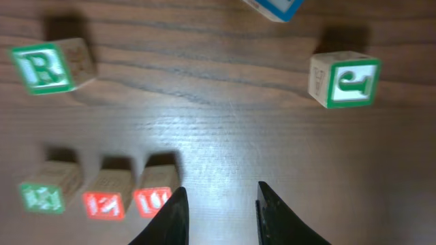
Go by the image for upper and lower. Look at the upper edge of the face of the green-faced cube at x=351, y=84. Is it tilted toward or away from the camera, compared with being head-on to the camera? toward the camera
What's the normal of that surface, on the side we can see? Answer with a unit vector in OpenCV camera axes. x=-0.02, y=0.42, z=-0.91
